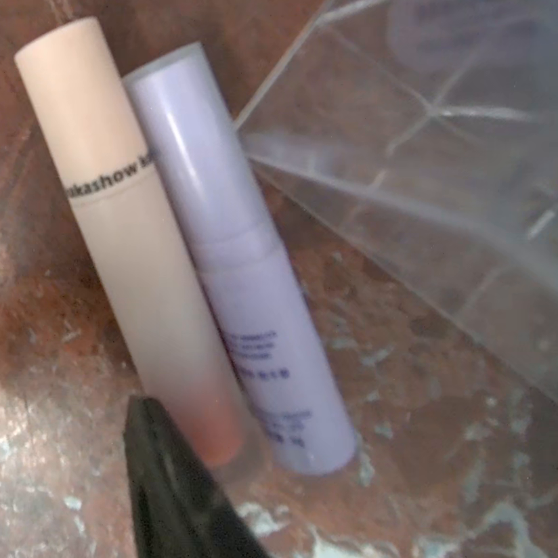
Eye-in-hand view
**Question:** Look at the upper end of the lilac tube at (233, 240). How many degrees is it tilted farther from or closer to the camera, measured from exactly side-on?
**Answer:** closer to the camera by 22°

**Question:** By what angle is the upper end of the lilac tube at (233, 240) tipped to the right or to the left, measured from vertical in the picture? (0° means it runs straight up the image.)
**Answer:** to the left by 22°

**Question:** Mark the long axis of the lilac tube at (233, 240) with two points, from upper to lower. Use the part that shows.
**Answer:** (158, 59) and (328, 472)

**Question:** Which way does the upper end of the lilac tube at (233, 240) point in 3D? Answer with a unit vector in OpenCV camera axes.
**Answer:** (-0.31, -0.86, -0.40)

